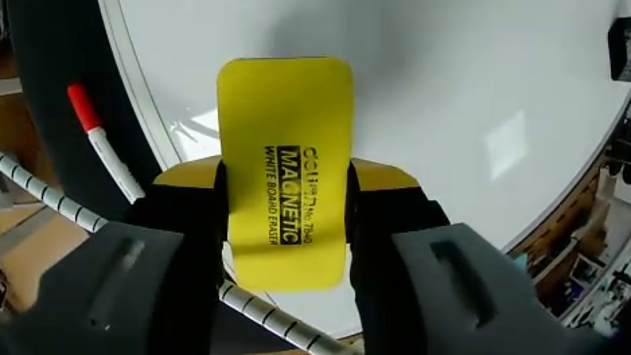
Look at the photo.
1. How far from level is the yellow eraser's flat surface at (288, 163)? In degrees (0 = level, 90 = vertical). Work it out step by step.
Normal (right, down, forward): [0.15, 0.38, -0.91]
Up: [0.11, 0.44, -0.89]
Result: 4°
